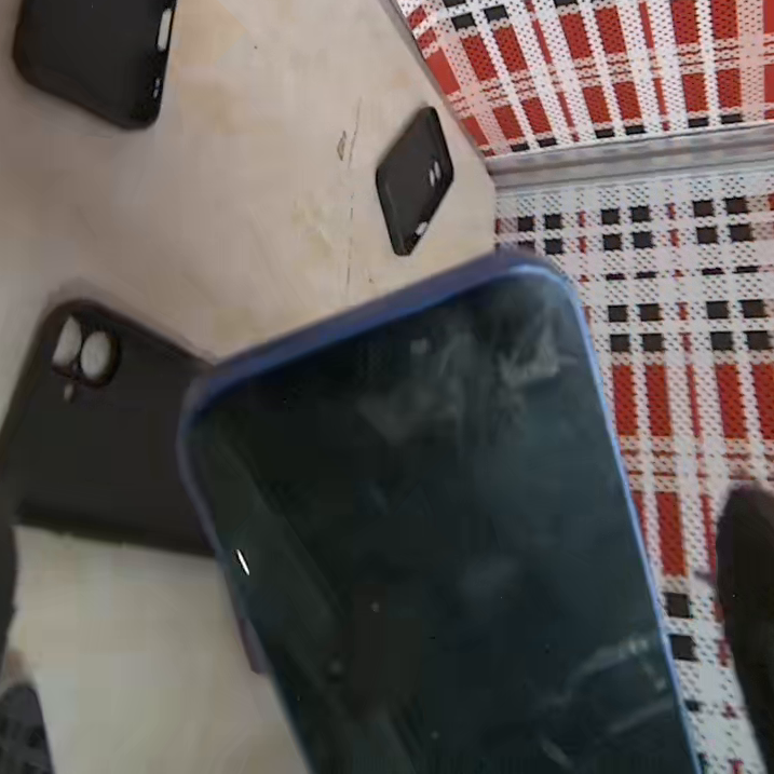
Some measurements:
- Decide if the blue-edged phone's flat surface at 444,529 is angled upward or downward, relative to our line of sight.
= Down
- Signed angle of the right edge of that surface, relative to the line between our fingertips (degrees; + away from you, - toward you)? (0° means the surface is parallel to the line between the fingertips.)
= 7
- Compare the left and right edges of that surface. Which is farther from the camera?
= Right
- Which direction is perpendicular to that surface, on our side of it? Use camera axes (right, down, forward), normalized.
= [0.15, 0.47, -0.87]
